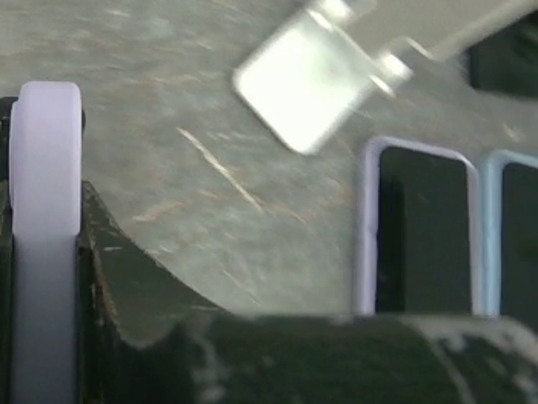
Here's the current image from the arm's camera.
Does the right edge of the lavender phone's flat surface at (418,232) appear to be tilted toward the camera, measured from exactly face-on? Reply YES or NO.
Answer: NO
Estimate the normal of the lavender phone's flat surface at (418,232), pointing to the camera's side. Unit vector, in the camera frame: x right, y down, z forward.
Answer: [0.47, -0.13, -0.87]
